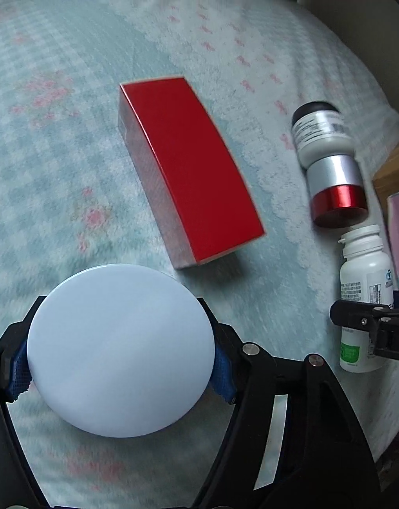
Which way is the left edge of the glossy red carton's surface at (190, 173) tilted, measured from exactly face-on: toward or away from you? toward me
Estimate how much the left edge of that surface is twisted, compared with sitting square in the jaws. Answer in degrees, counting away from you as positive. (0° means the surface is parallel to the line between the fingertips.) -1
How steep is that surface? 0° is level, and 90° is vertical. 1 deg
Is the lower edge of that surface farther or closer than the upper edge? closer
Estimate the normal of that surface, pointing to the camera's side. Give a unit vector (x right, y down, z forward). [0.35, -0.09, -0.93]
